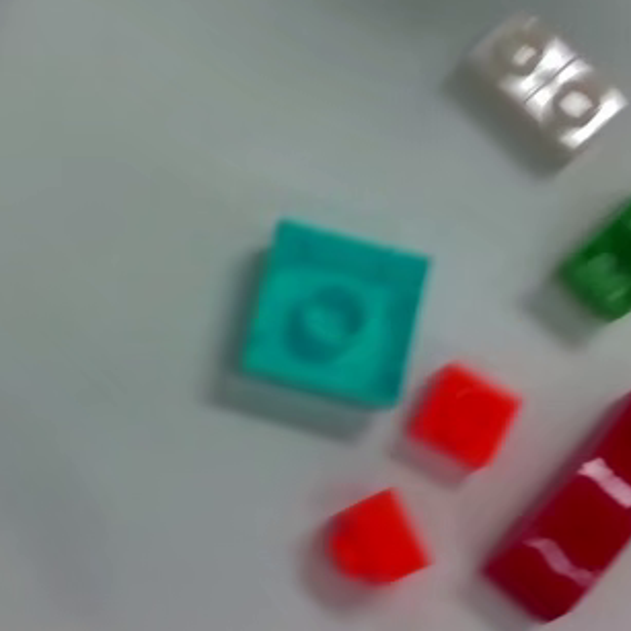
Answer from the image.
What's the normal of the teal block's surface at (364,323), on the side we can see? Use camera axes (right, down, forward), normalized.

[0.12, -0.26, -0.96]

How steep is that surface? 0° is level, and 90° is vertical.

3°

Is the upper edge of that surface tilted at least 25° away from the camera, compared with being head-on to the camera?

No

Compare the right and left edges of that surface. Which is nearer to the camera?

Left

